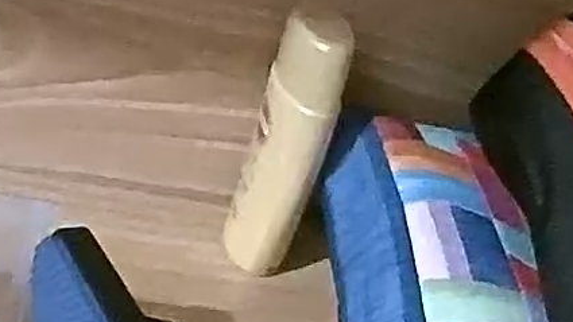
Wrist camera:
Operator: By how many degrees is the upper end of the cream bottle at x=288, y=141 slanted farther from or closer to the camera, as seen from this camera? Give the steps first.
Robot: Ends: upper x=325, y=11; lower x=244, y=269
Axis, lower to upper (right, down, forward): x=0.27, y=-0.82, z=-0.51
Result: closer to the camera by 30 degrees
